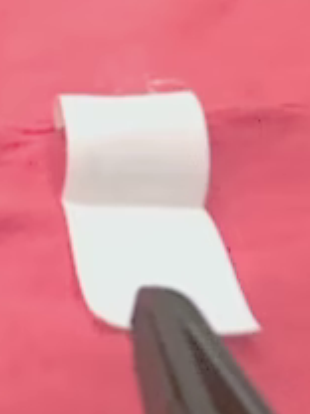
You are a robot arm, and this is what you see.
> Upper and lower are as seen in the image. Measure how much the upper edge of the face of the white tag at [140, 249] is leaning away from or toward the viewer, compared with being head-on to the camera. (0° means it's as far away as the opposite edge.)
51° away
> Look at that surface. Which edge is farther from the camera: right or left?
right
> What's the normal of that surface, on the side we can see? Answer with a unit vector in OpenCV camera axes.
x=0.21, y=-0.79, z=-0.58
